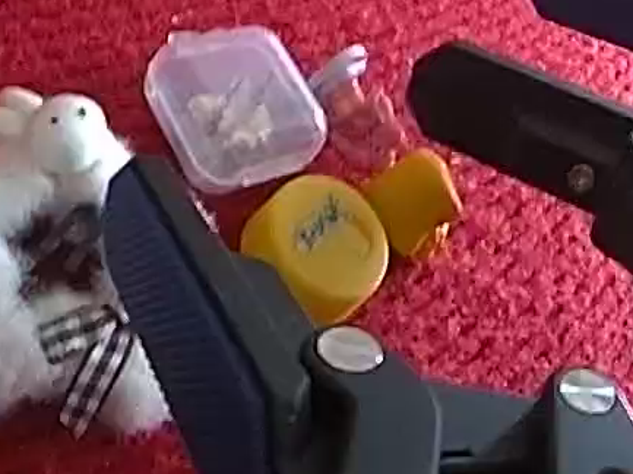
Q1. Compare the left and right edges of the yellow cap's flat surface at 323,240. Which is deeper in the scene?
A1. right

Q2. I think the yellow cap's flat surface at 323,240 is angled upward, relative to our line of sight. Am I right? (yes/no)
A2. yes

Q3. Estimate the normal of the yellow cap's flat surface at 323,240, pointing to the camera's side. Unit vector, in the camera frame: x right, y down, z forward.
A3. x=0.52, y=-0.47, z=-0.72

